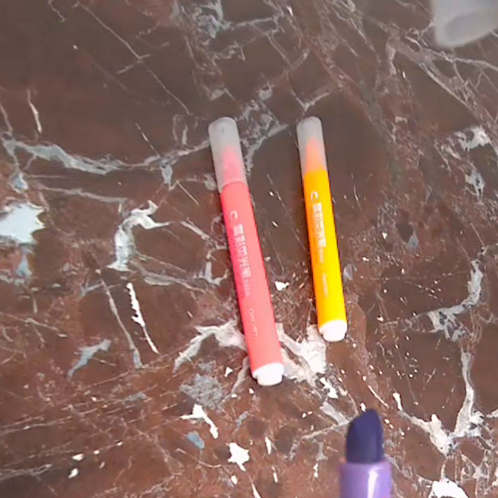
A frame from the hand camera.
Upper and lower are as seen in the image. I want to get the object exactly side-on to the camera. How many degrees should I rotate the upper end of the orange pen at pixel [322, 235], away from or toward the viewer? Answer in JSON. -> {"turn": "toward", "degrees": 37}
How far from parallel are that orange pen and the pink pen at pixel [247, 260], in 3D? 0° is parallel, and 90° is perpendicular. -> 7°
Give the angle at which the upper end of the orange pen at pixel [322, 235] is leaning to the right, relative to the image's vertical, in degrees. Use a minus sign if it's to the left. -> -7
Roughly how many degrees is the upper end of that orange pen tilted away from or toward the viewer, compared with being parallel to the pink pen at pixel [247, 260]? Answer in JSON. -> {"direction": "away", "degrees": 5}
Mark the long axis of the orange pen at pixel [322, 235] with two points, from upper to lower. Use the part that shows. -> [308, 117] and [335, 341]
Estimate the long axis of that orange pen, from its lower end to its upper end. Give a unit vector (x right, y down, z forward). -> x=-0.04, y=-0.82, z=0.57
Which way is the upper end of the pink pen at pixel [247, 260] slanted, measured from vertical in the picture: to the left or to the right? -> left
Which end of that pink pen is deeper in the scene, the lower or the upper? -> upper
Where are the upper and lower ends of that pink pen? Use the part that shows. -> [220, 118] and [269, 385]
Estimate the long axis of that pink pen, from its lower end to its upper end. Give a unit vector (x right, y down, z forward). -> x=-0.15, y=-0.85, z=0.51
